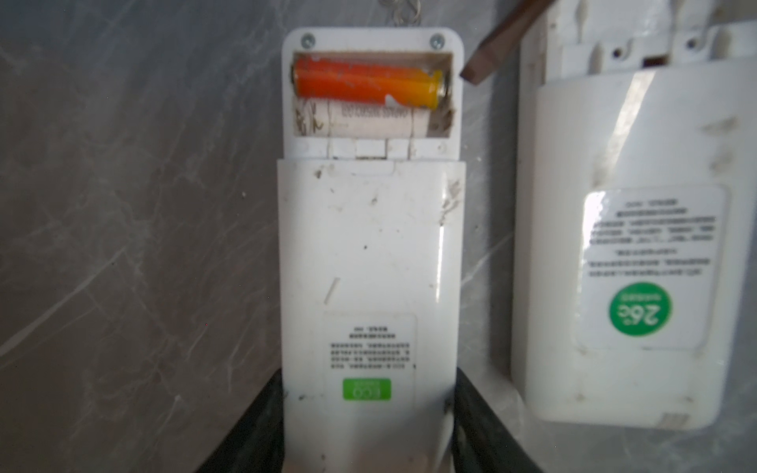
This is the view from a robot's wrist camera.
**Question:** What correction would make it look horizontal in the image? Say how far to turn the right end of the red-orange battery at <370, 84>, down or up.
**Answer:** Turn it 7 degrees up

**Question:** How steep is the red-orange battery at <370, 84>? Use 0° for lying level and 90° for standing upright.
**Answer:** 6 degrees

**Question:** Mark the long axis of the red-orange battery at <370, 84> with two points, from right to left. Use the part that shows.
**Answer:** <447, 93> and <291, 74>

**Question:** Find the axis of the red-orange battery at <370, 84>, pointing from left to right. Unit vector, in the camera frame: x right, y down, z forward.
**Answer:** x=0.99, y=0.13, z=0.01

